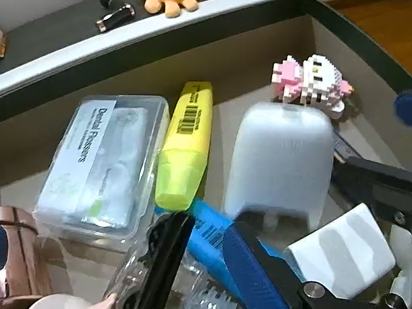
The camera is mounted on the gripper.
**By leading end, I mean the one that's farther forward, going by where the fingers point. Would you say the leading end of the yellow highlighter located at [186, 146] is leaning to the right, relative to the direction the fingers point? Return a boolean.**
true

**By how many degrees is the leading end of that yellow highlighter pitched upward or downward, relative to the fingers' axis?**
up by 33 degrees

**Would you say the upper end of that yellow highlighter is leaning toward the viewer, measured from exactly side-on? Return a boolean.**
false

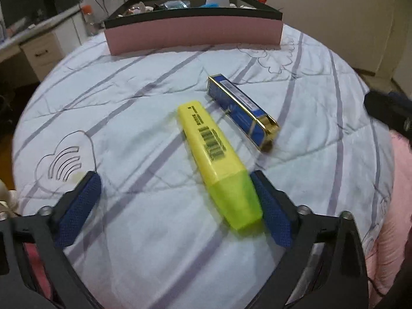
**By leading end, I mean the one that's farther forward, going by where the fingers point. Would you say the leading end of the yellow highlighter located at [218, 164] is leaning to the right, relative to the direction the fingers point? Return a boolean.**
false

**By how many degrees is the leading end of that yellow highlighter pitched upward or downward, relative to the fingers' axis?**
up by 29 degrees

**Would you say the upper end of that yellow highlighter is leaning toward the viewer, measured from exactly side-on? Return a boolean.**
false

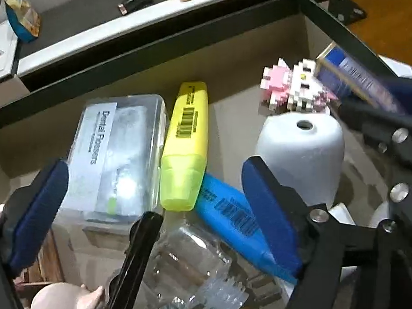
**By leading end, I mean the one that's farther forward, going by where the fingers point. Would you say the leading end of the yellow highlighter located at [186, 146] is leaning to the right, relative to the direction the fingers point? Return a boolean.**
true

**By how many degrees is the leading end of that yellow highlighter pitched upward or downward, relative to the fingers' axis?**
up by 25 degrees

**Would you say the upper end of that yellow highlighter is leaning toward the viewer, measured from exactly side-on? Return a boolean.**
false

